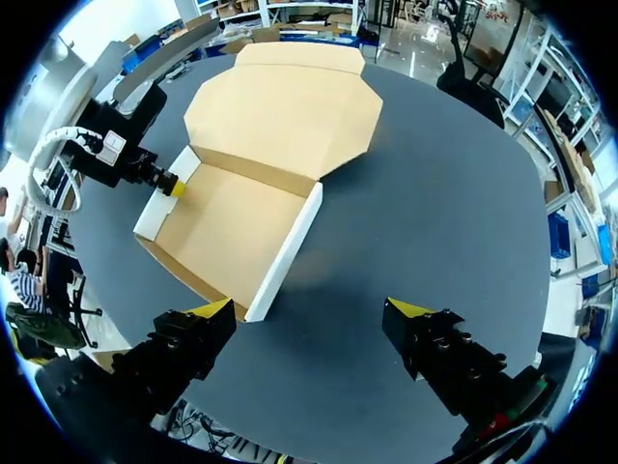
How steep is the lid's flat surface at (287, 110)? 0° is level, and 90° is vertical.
23°.
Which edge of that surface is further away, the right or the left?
Left.
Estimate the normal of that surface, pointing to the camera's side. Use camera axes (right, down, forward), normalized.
[-0.23, 0.04, -0.97]
